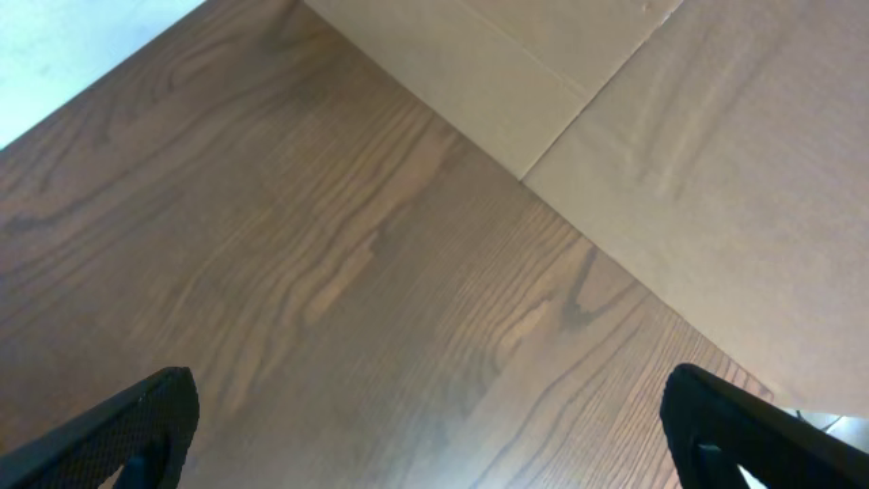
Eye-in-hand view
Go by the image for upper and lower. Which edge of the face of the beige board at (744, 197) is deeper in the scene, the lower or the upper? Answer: Lower
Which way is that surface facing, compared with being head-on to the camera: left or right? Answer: Left
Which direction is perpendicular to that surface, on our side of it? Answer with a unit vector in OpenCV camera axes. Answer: (-0.65, 0.72, -0.25)
